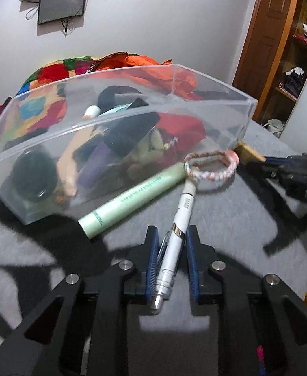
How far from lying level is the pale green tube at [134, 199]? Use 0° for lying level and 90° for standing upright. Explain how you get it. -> Ends: left [83, 230]; right [186, 168]
Axis, right to left (right, down, forward): x=-0.76, y=0.45, z=-0.47
Up: x=0.04, y=-0.68, z=-0.73
Result: 0°
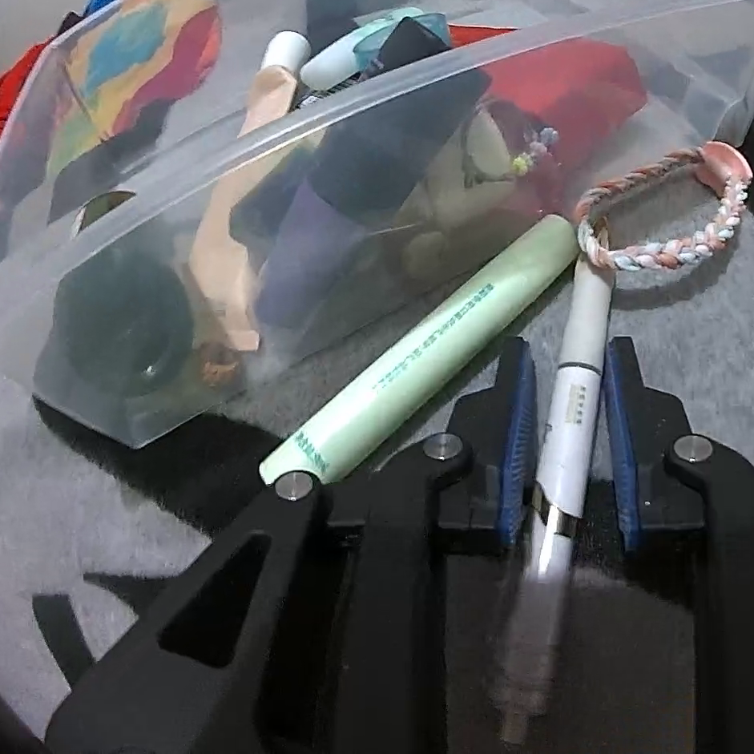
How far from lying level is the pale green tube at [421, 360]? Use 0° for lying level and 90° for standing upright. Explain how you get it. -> Ends: right [569, 223]; left [277, 495]
Axis, left to right (right, down, forward): x=0.74, y=-0.67, z=0.10
Up: x=-0.25, y=-0.40, z=-0.88
Result: 0°
